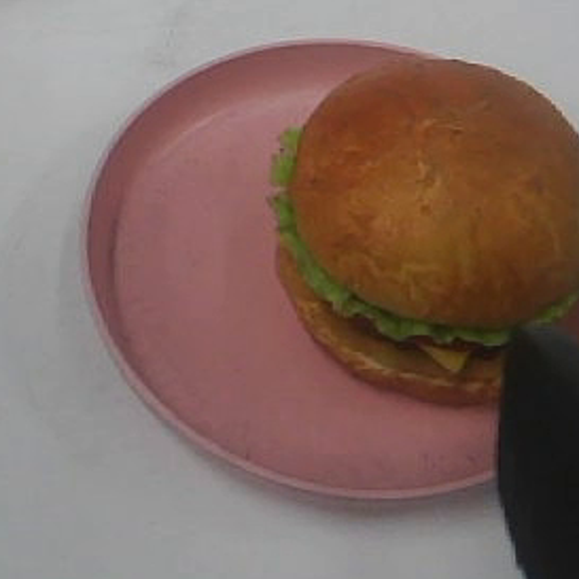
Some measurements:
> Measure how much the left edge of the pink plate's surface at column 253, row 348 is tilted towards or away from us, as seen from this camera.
2 degrees towards us.
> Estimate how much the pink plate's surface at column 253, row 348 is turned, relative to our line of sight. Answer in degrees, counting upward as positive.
30
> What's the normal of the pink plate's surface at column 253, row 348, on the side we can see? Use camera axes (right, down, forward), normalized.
(0.06, -0.54, -0.84)
